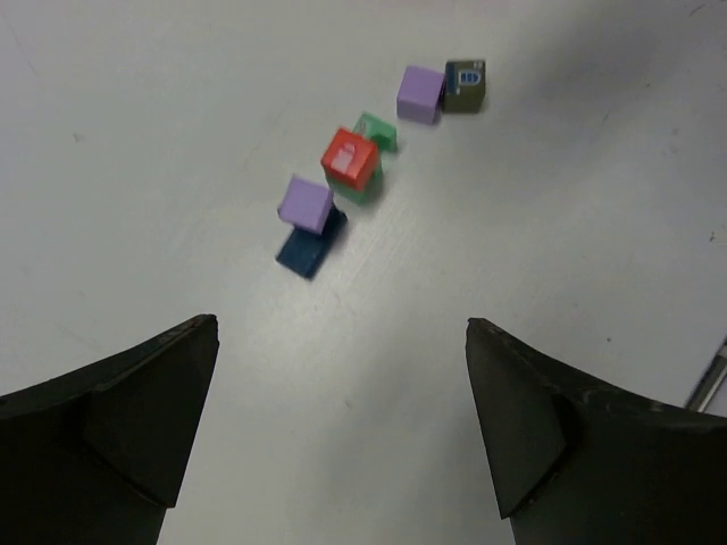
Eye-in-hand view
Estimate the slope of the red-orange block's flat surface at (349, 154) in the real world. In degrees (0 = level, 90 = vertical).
1°.
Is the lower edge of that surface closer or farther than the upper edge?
Closer.
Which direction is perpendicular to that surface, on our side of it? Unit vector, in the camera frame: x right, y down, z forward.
[-0.09, -0.13, -0.99]
